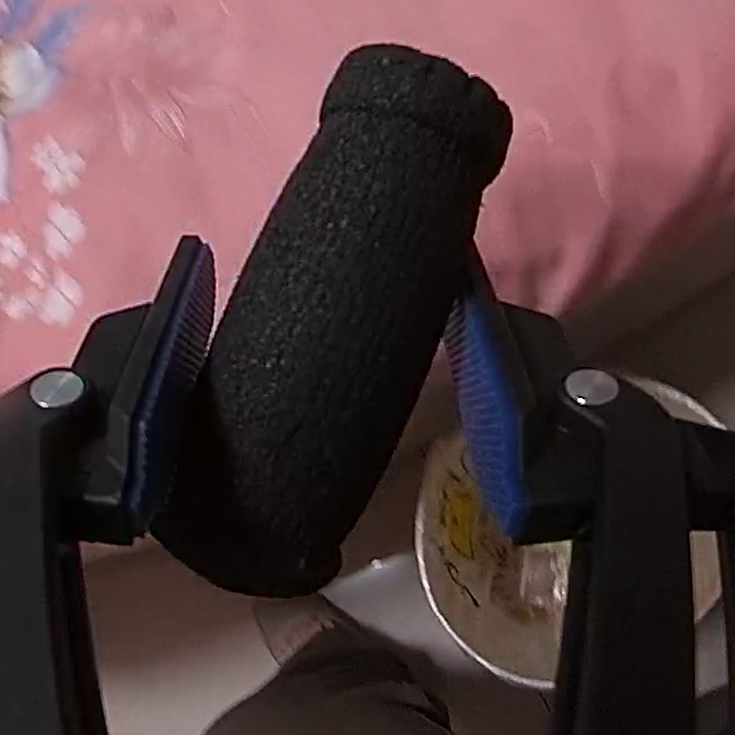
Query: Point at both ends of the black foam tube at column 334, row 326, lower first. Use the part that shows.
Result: column 222, row 588 and column 436, row 56
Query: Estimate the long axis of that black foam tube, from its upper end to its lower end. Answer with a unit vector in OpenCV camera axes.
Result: [-0.34, 0.93, -0.16]
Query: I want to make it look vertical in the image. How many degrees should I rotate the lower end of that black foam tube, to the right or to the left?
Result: turn it 22° right
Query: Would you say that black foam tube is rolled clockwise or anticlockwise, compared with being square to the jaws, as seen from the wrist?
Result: clockwise
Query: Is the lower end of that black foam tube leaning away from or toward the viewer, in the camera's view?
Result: toward
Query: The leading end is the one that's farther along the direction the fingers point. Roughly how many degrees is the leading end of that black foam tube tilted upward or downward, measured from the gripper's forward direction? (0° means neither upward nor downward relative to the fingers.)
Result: 43° up
